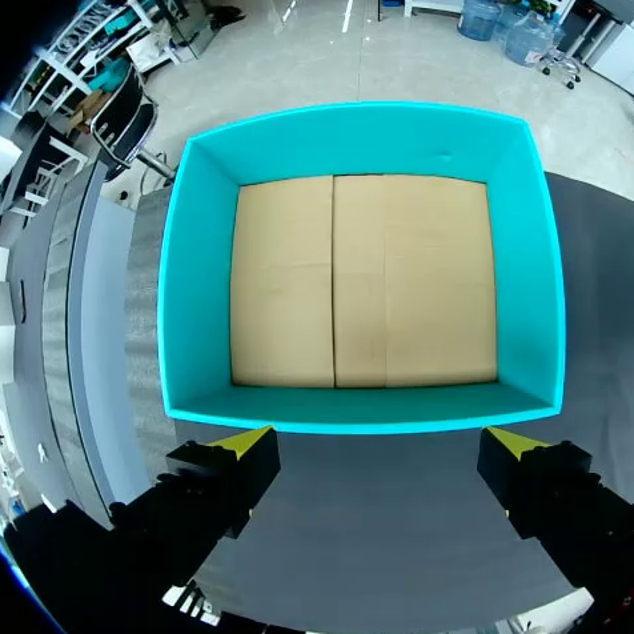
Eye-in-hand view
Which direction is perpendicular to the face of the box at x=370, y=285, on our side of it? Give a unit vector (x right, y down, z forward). [-0.20, -0.03, -0.98]
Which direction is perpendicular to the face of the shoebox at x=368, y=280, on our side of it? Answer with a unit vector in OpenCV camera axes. [-0.20, -0.03, -0.98]
